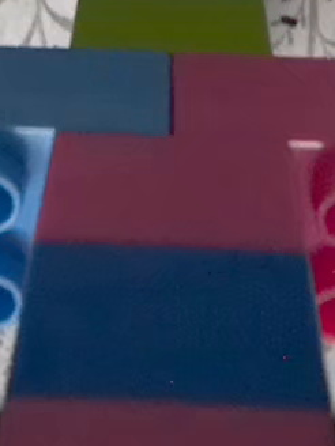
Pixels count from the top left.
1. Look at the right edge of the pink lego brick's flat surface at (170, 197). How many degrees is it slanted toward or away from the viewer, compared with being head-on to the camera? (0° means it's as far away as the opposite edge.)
Away by 3°
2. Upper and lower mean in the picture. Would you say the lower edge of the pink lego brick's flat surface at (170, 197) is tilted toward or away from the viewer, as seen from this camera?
Toward
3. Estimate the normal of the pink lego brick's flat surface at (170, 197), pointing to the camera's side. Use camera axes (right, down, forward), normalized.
x=0.03, y=-0.78, z=-0.62
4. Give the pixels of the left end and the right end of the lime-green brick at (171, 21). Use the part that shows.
(72, 17) and (269, 24)
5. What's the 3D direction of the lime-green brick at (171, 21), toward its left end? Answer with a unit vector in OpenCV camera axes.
x=-1.00, y=-0.05, z=0.08
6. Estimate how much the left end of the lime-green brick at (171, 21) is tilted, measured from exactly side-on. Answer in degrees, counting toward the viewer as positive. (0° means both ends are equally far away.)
-5
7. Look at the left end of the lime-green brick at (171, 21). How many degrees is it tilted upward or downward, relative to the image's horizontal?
Up by 2°
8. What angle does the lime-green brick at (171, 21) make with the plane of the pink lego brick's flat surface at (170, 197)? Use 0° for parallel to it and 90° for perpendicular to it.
2°
